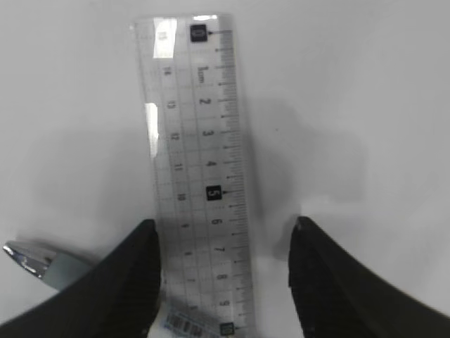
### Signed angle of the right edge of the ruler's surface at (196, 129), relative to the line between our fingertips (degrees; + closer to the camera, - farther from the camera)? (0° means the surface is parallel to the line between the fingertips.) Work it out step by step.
Normal (right, down, forward): [0.00, 0.30, -0.96]
Line between the fingertips: [1.00, -0.01, 0.02]
Result: 1

